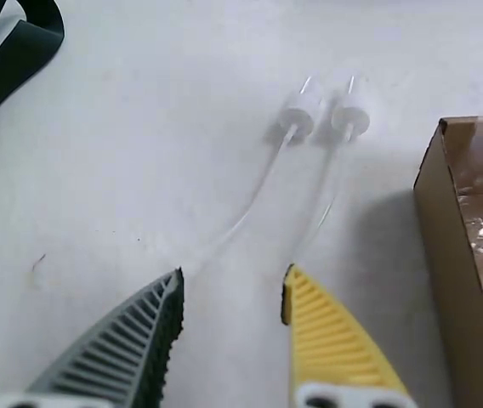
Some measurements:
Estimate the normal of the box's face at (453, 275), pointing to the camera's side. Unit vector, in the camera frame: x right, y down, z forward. (-0.99, 0.00, 0.14)
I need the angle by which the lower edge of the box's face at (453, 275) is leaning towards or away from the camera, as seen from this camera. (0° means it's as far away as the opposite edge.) away by 2°
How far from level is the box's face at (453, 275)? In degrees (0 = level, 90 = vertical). 88°
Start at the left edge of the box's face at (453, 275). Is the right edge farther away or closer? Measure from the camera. closer
